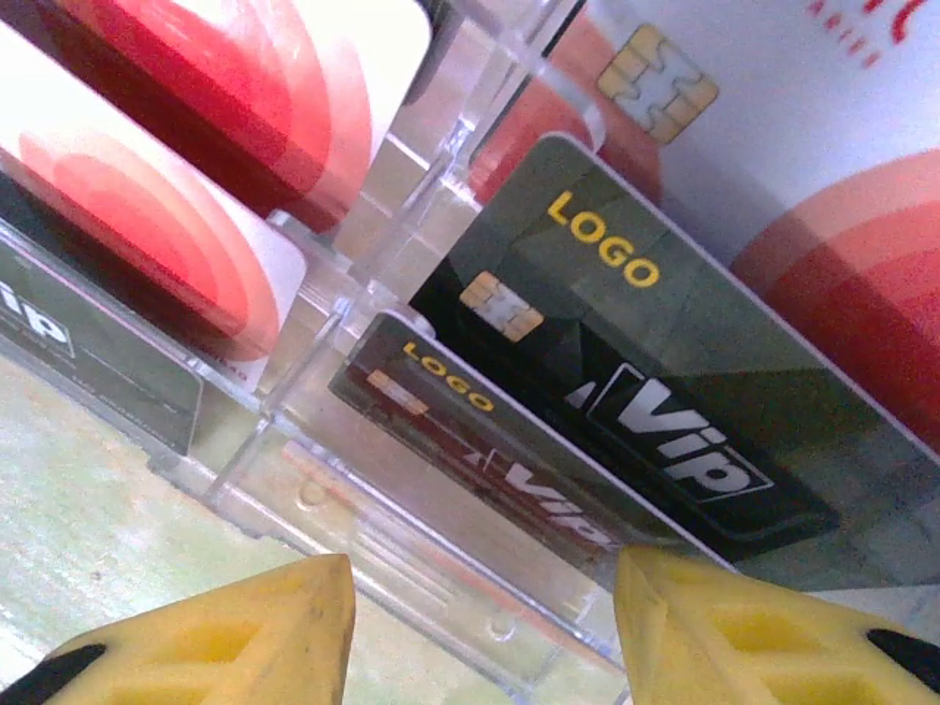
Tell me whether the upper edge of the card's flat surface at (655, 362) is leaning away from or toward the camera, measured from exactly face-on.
Toward
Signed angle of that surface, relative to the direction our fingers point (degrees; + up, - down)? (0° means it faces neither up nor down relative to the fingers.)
-21
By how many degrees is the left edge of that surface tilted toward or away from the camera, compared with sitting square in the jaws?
Away by 24°
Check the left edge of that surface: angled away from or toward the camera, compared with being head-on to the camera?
Away
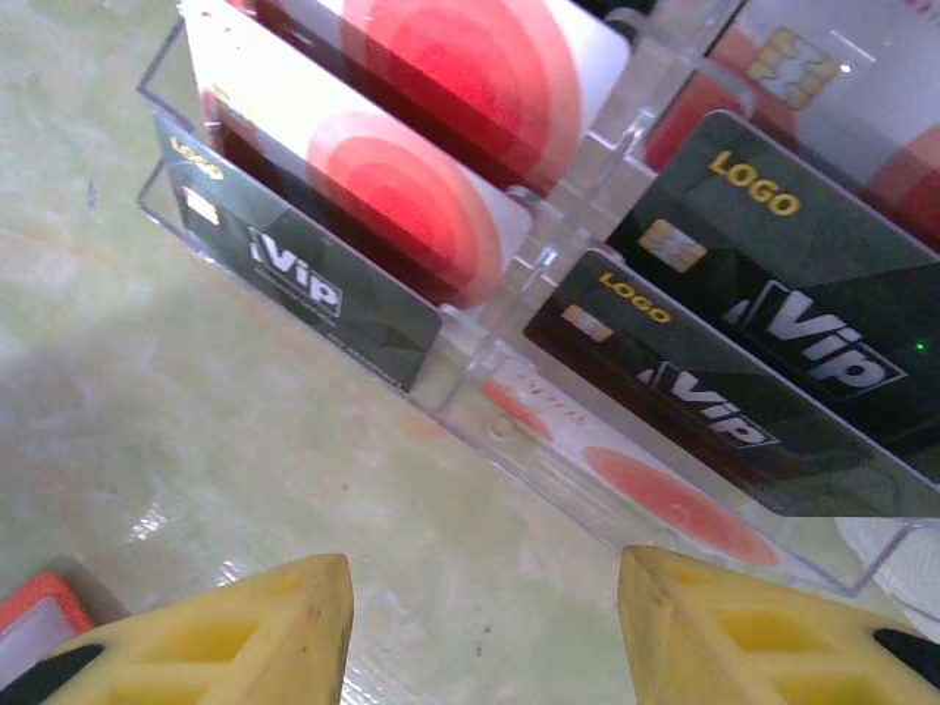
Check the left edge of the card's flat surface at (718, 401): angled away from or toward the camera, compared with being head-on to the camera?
Away
